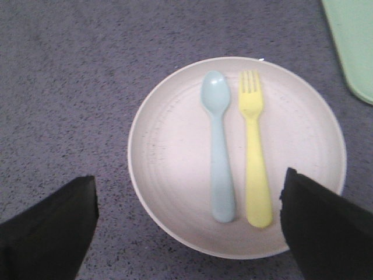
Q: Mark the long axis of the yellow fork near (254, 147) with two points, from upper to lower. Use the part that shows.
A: (248, 70) and (260, 227)
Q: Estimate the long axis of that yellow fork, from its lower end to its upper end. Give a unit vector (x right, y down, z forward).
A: x=0.03, y=-0.91, z=0.41
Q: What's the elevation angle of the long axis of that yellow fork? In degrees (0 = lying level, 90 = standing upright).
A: 1°
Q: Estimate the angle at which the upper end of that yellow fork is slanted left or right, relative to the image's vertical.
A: left by 5°
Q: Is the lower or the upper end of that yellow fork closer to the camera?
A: lower
